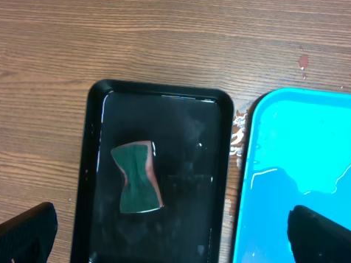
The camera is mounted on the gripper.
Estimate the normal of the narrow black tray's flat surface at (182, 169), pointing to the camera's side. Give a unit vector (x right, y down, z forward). (-0.05, -0.03, -1.00)
